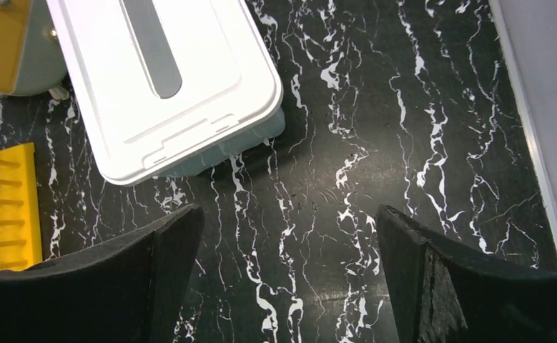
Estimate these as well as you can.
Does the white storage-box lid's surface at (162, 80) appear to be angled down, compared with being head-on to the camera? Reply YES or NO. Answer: NO
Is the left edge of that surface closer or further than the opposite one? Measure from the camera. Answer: further
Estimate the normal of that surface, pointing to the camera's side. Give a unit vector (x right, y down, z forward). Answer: [-0.25, -0.11, -0.96]
